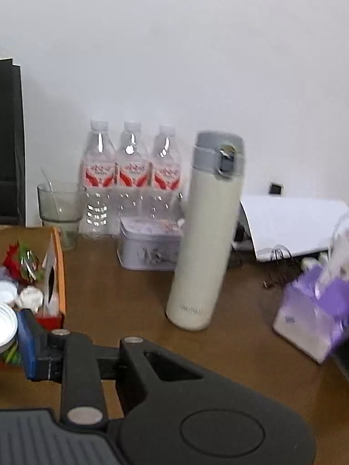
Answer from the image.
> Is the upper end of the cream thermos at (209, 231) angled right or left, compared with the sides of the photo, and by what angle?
Right by 11 degrees
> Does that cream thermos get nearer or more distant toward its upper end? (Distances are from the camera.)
Nearer
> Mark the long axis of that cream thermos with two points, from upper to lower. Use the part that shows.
(222, 131) and (184, 330)
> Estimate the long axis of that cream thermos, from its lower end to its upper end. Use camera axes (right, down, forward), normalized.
(0.16, -0.93, -0.33)
